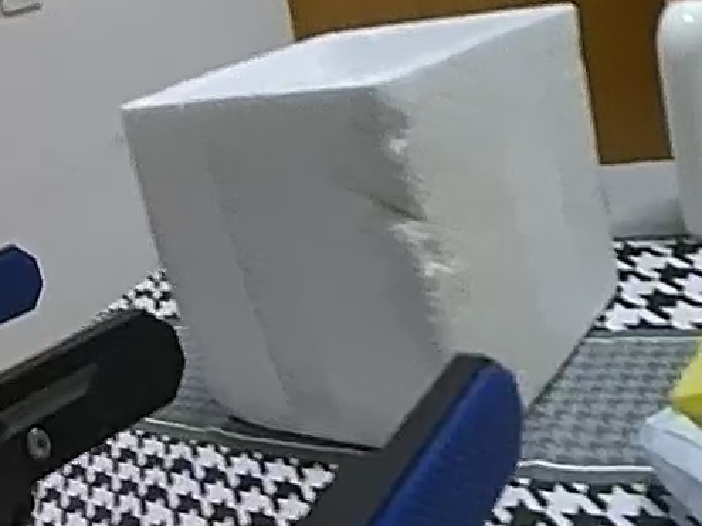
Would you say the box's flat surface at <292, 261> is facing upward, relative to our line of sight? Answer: No
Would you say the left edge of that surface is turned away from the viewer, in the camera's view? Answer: Yes
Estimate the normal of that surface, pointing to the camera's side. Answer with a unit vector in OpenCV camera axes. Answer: [-0.59, 0.42, -0.69]
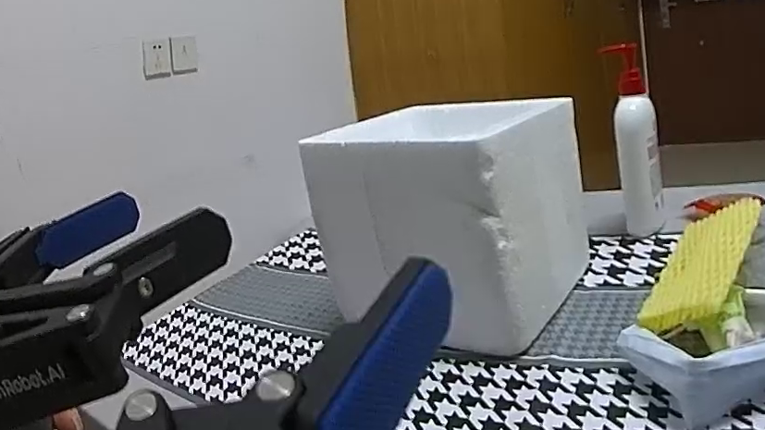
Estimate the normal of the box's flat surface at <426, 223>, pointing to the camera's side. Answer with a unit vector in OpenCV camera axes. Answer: [-0.60, 0.34, -0.72]
